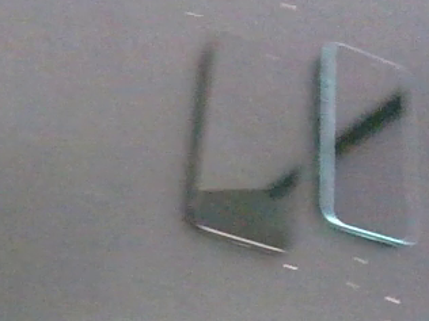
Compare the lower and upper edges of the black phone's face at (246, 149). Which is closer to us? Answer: Lower.
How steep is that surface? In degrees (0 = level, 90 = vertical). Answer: 1°.
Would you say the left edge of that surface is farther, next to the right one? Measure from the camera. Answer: No.
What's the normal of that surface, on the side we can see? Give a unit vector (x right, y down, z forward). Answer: (0.45, -0.46, -0.77)
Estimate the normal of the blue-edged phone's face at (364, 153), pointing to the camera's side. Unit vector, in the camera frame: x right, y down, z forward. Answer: (0.45, -0.45, -0.77)
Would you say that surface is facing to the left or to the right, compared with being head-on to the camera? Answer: Right.
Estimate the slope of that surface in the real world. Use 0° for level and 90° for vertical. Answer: 1°.
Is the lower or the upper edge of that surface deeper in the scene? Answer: Upper.
